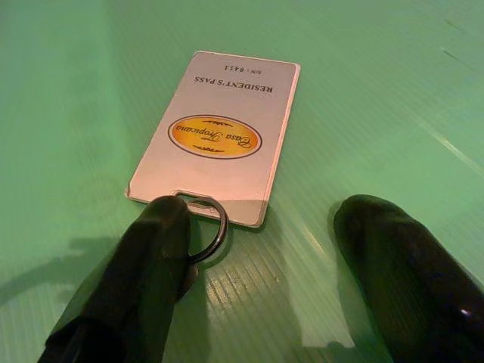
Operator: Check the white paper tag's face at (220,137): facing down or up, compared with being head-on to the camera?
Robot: Up.
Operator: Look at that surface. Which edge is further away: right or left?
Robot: The left edge.
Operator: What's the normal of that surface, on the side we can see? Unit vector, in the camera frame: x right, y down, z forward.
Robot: x=-0.08, y=-0.49, z=-0.87
